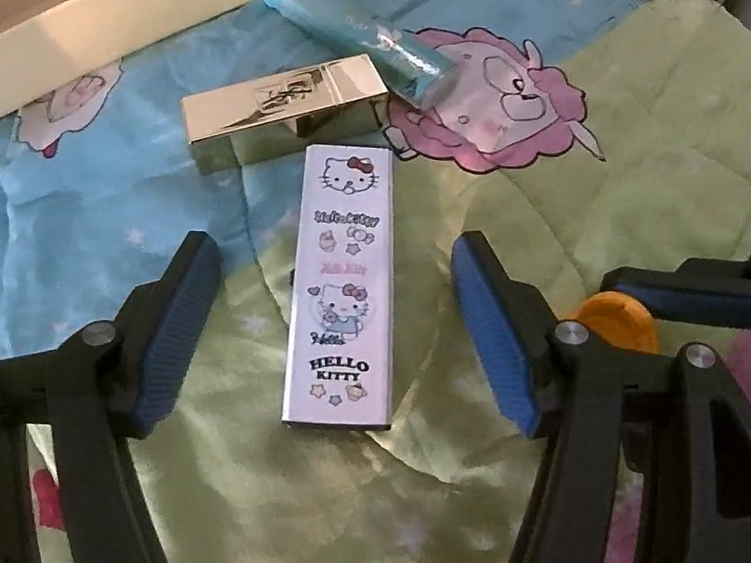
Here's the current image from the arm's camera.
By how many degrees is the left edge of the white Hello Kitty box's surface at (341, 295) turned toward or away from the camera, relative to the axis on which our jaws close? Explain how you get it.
Normal (right, down, forward): x=0.06, y=-0.30, z=-0.95
Line between the fingertips: x=1.00, y=-0.01, z=0.10
Result: away by 1 degree

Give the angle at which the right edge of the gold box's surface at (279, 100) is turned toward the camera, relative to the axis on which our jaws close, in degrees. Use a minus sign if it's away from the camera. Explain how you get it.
Normal (right, down, forward): x=0.13, y=-0.25, z=-0.96
Line between the fingertips: x=1.00, y=-0.01, z=0.10
Result: -2

